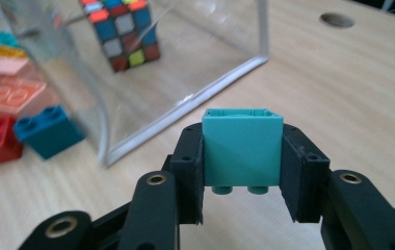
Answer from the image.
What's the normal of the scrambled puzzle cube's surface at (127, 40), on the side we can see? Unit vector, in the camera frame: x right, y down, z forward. (0.52, 0.63, -0.58)
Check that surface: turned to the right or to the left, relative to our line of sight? Right
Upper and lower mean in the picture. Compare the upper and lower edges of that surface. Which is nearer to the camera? Upper
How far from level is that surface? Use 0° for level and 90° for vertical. 89°
